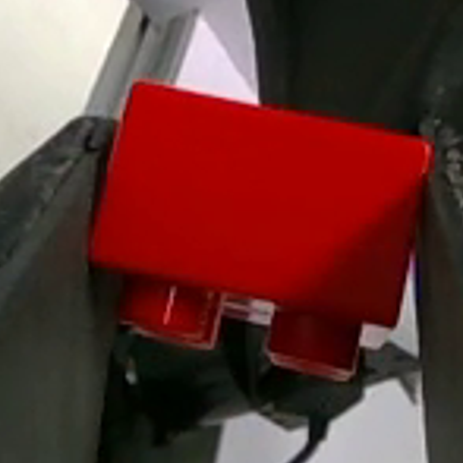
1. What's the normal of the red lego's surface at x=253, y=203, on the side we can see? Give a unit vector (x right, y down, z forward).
(-0.03, -0.03, -1.00)
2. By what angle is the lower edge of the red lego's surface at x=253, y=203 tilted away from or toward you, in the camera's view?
3° toward me.
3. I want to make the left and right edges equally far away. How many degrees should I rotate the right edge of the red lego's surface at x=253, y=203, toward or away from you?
Turn it 1° away from me.
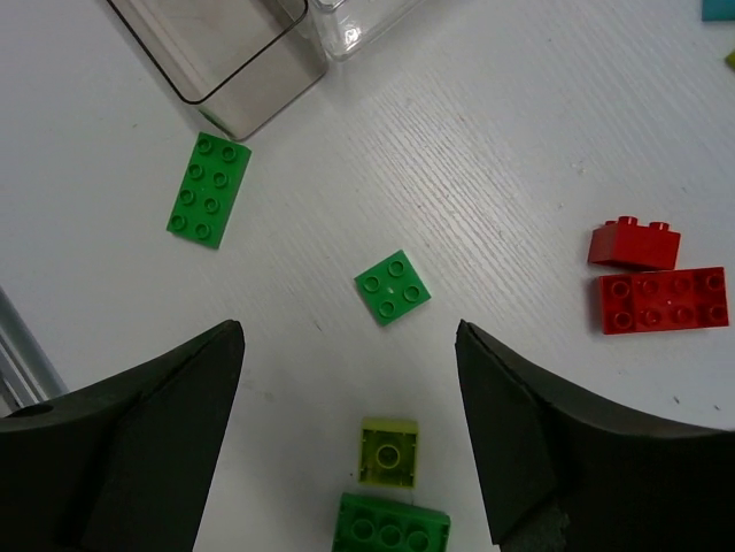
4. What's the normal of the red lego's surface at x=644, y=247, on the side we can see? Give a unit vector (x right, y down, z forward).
(-0.07, -0.04, -1.00)
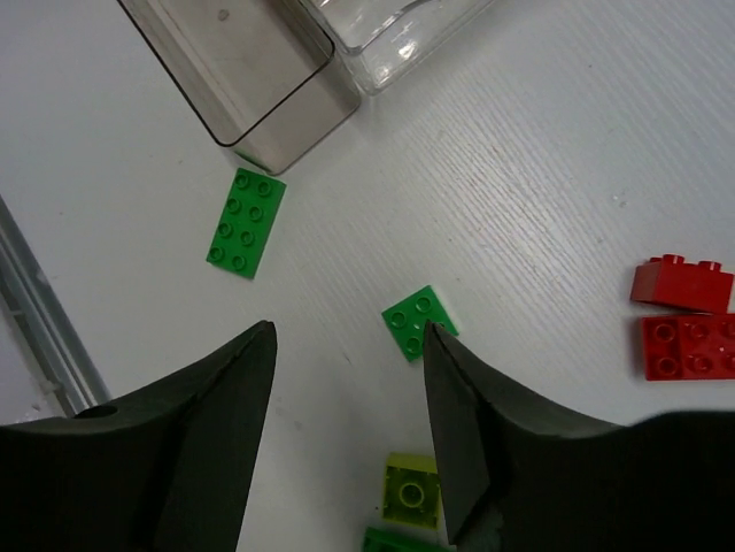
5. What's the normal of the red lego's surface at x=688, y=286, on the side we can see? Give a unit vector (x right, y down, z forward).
(-0.19, -0.08, -0.98)
